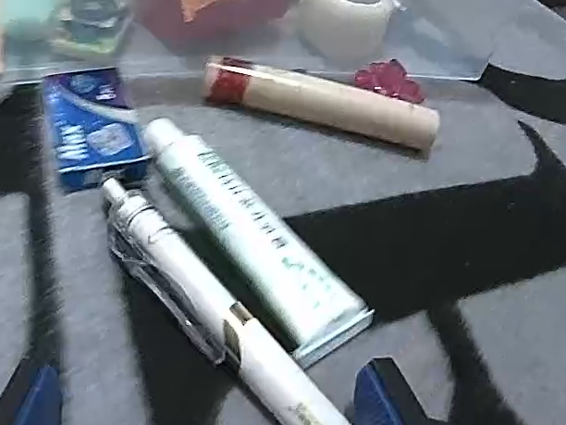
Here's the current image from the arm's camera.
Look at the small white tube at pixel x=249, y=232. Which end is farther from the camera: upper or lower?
Upper.
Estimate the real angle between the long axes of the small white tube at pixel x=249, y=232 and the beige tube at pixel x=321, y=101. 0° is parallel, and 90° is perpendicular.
43°.
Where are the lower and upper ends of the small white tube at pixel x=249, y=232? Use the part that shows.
x=344, y=345 and x=152, y=120
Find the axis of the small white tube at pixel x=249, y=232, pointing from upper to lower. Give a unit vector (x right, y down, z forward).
x=0.62, y=0.68, z=-0.37
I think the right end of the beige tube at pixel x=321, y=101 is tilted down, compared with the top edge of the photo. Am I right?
Yes.
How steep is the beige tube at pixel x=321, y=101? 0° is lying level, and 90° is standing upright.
1°.
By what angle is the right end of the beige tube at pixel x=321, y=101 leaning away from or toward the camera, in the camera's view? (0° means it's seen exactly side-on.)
Away by 6°.
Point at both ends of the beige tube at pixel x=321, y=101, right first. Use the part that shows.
x=437, y=134 and x=204, y=73
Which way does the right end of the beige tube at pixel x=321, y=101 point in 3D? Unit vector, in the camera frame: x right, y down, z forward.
x=0.97, y=0.24, z=0.08
